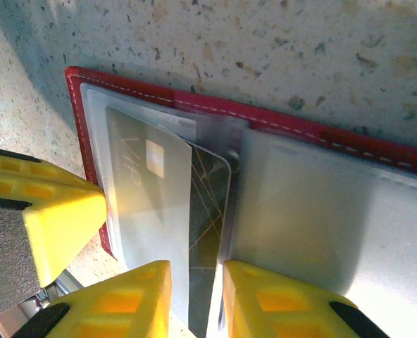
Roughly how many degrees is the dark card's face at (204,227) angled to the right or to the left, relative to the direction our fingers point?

38° left.

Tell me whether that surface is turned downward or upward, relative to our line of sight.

Down.

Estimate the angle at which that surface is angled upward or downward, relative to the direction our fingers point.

0°.

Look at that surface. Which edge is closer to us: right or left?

Right.

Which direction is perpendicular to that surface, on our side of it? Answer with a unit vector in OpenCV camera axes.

[-0.58, 0.35, -0.74]

